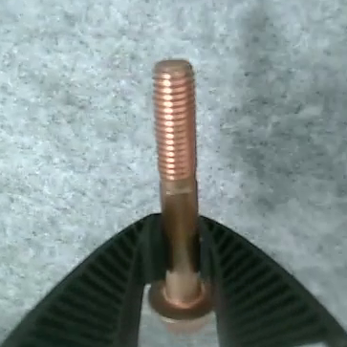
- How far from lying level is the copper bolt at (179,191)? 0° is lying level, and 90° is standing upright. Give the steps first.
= Ends: upper (172,59); lower (186,330)
Axis, lower to upper (right, down, forward): x=-0.05, y=-0.83, z=-0.55
Up: x=-0.15, y=0.56, z=-0.82
Result: 1 degree
